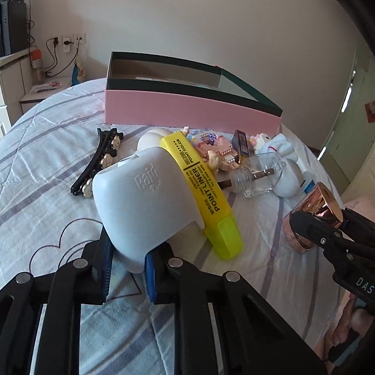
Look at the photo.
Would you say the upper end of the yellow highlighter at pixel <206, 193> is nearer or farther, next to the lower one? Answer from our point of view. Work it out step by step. Ends: upper <173, 131>; lower <233, 257>
Axis, lower to upper (right, down, forward): x=-0.42, y=-0.87, z=0.25
Result: farther
